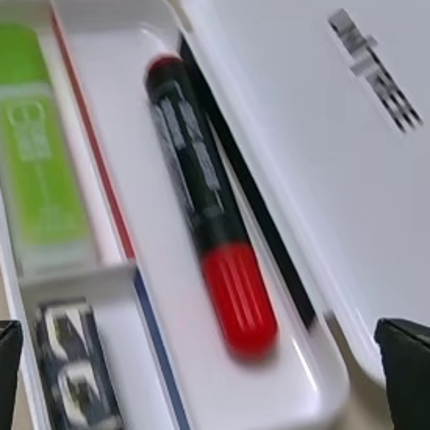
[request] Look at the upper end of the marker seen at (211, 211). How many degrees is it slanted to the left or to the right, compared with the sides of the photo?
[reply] Left by 19°
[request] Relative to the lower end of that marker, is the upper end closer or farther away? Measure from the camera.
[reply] Farther away
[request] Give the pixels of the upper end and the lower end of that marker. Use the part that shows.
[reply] (159, 57) and (260, 358)
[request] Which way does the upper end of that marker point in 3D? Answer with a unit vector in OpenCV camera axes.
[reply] [-0.27, -0.78, 0.57]
